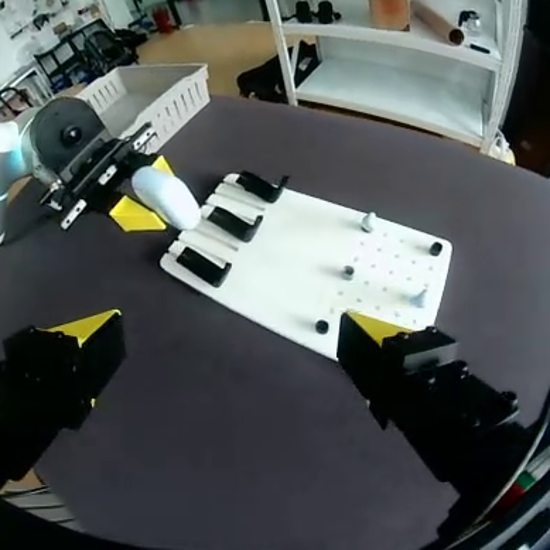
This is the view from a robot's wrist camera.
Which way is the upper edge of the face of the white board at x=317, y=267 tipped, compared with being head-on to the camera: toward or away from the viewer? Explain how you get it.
Normal (right, down, forward): (-0.14, -0.43, -0.89)
Result: away
